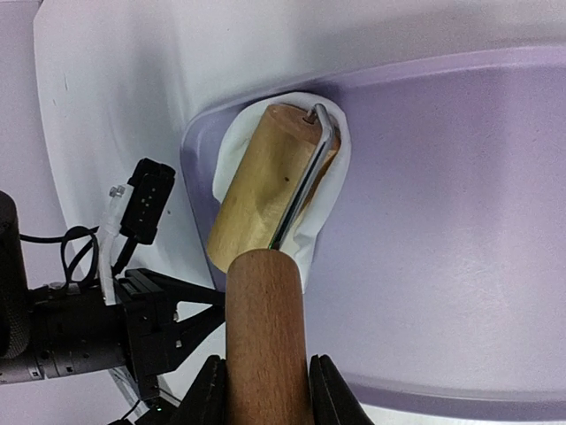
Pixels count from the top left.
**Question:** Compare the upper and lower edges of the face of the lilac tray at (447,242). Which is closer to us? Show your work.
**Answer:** Normal (right, down, forward): [-0.49, 0.32, -0.81]
Result: upper

